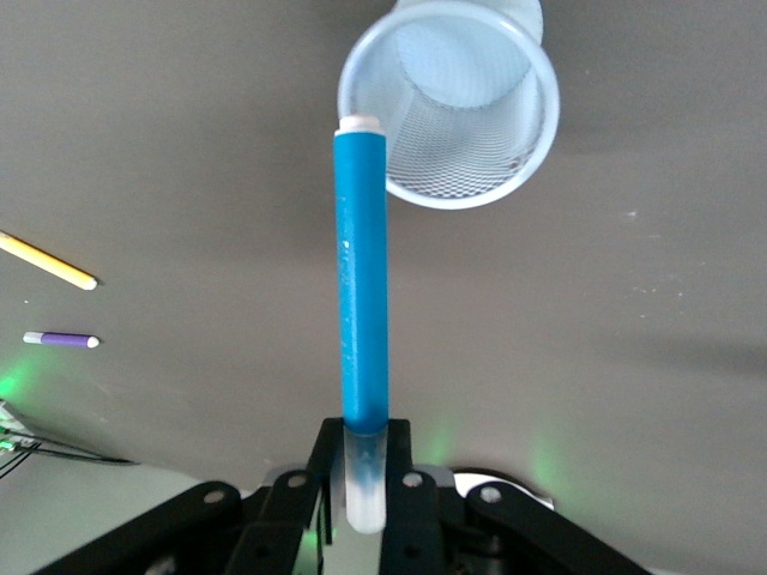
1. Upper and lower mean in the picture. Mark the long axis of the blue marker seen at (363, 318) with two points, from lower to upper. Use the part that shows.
(366, 532) and (361, 115)
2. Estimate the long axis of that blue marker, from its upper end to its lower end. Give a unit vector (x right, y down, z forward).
(0.00, 0.97, 0.23)
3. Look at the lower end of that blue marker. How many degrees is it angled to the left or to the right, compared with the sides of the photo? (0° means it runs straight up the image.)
Right by 1 degree
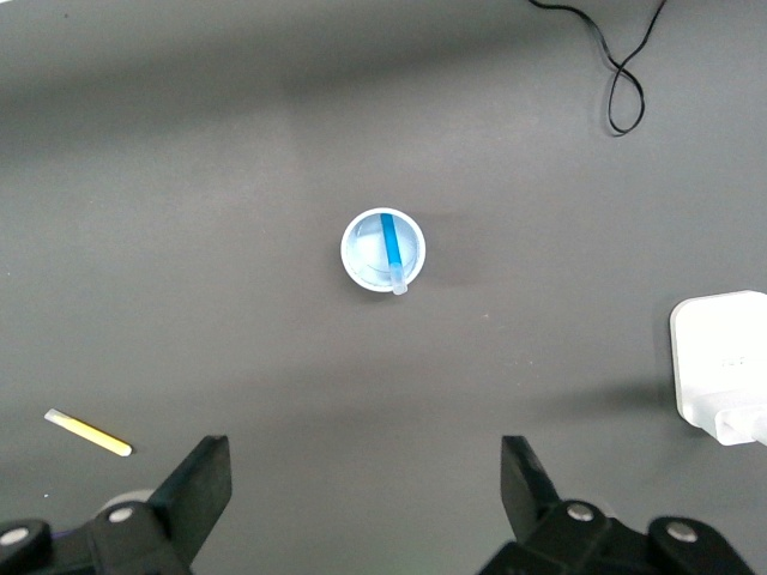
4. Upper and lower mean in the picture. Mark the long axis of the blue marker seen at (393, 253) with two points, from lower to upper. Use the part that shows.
(400, 294) and (386, 212)
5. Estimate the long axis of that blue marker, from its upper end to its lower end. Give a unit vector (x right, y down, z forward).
(0.11, 0.72, -0.68)
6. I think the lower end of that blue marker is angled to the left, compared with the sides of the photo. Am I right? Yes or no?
No
